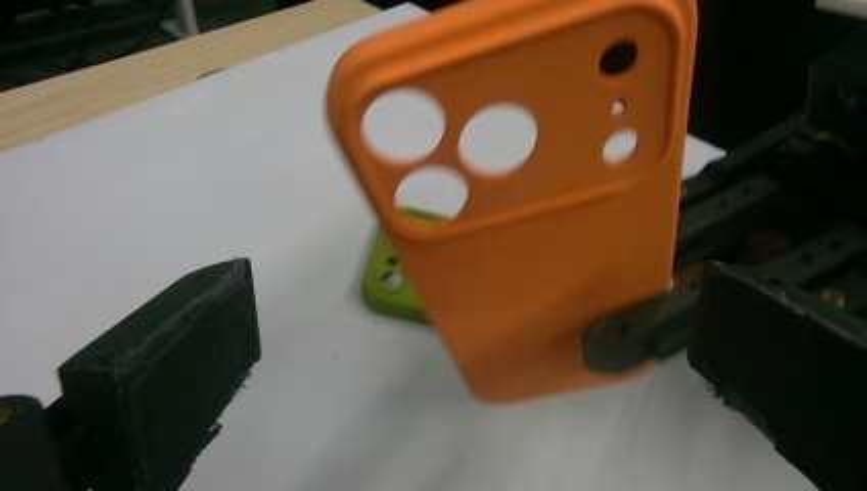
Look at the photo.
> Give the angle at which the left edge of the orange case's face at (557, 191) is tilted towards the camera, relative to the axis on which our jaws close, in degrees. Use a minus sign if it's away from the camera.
4
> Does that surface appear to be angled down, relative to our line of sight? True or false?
true
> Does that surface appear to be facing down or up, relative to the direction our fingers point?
down
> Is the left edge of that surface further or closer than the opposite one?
closer
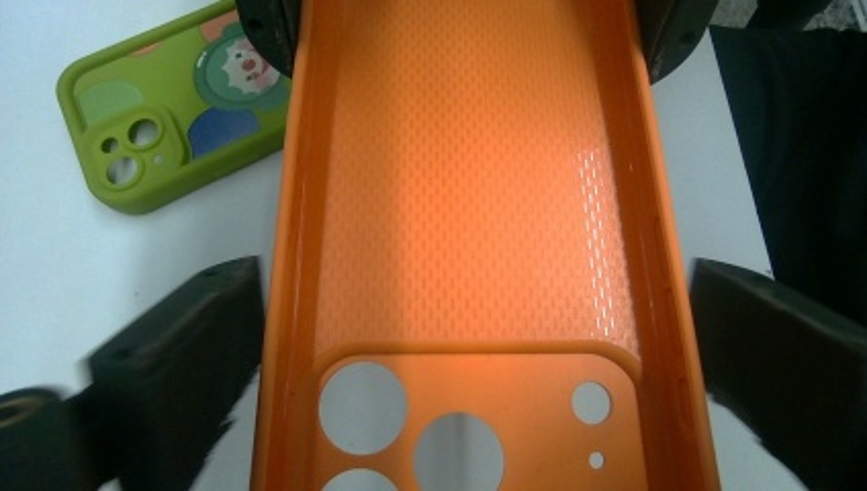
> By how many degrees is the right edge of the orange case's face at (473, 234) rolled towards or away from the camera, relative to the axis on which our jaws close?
1 deg towards the camera
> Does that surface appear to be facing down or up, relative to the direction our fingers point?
up
